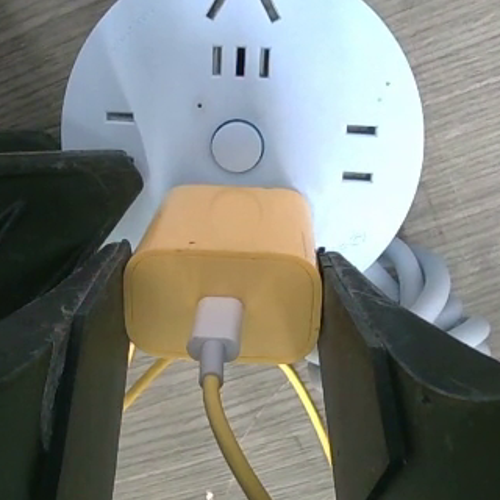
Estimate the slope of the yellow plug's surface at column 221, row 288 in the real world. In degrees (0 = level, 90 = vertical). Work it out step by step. Normal (right, down, forward): [-0.01, 0.34, -0.94]
Up: [-0.01, 0.38, -0.93]
Result: 2 degrees
